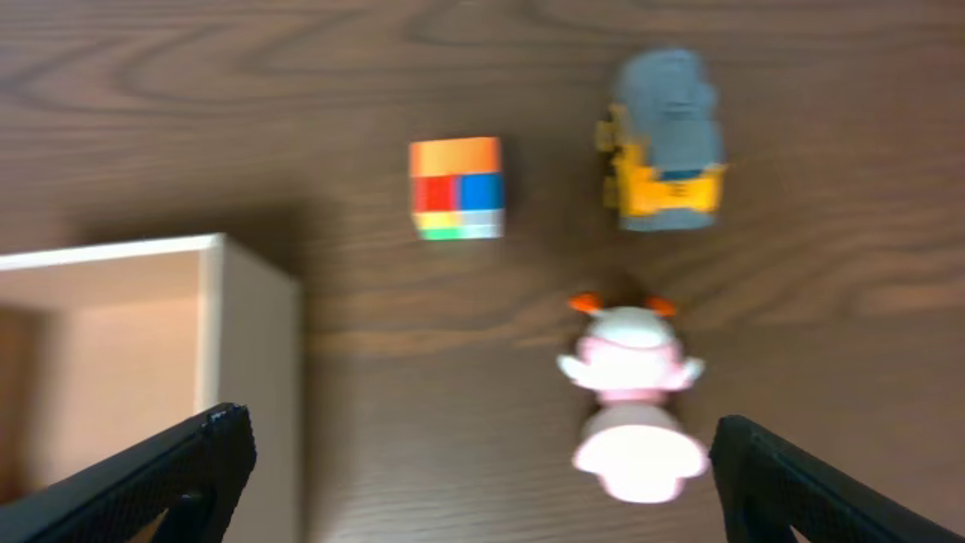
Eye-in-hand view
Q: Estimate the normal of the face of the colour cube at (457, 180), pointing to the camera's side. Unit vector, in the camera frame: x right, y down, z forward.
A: [-0.06, -0.27, -0.96]
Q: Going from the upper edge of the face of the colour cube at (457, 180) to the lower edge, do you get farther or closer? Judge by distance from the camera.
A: Closer
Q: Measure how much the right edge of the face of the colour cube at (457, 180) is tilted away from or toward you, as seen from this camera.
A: Toward by 7 degrees
